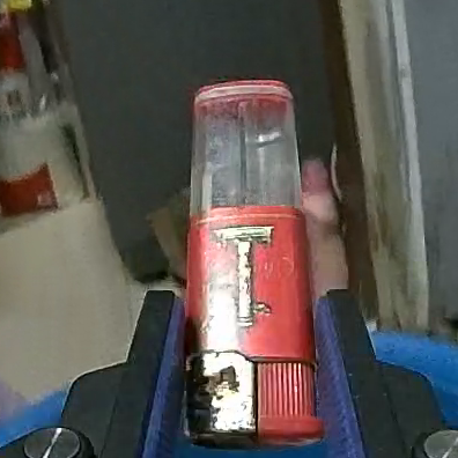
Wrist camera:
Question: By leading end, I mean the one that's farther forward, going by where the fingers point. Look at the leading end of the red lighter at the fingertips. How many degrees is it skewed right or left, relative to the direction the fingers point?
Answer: 1 degree left

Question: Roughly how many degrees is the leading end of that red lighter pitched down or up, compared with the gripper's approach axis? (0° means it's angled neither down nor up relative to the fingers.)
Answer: 31 degrees up

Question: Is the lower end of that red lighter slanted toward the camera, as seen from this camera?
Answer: yes

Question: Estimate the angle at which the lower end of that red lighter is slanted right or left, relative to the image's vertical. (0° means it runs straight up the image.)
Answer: 1 degree right

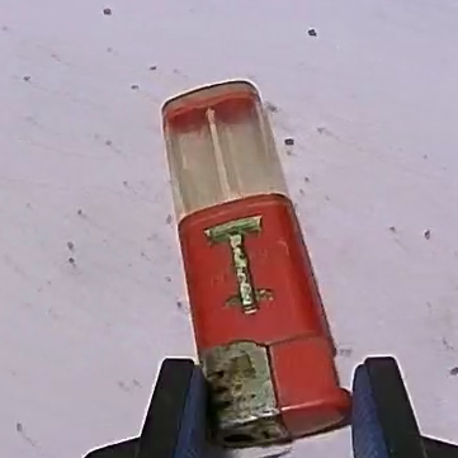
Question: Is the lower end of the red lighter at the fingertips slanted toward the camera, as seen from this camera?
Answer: yes

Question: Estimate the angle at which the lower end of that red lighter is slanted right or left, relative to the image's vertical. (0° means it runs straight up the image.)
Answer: 13 degrees right

